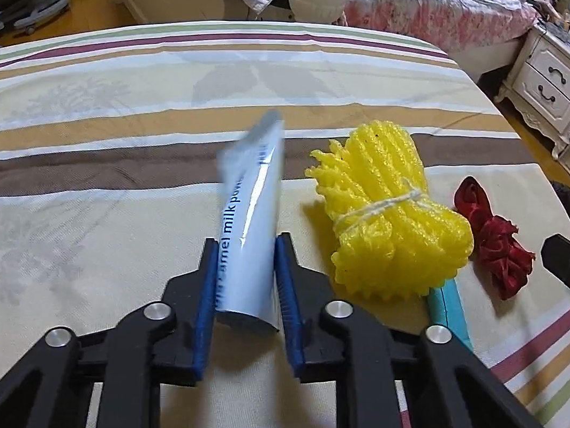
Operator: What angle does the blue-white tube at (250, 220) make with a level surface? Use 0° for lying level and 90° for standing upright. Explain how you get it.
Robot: Ends: upper (259, 109); lower (240, 329)
Axis, lower to upper (right, down, forward): x=0.01, y=-0.83, z=0.56
Up: x=0.16, y=-0.55, z=-0.82
Result: 0 degrees
